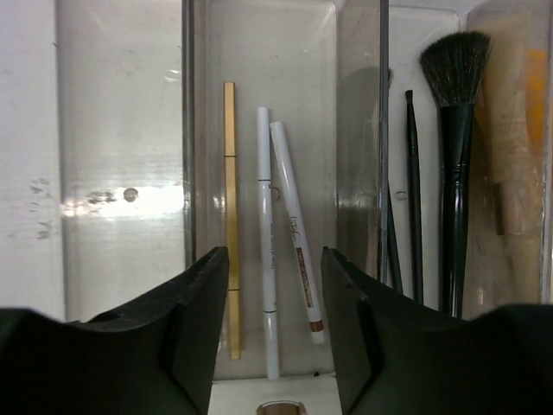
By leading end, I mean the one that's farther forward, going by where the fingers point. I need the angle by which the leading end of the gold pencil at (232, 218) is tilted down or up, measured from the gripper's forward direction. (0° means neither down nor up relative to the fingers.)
up by 44°
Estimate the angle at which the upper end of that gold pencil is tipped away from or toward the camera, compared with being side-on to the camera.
toward the camera by 5°
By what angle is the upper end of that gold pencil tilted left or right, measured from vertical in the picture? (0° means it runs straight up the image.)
left by 2°
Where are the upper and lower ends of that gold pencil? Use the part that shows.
(228, 81) and (236, 359)
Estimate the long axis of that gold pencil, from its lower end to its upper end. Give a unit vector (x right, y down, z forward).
x=-0.02, y=-1.00, z=-0.05
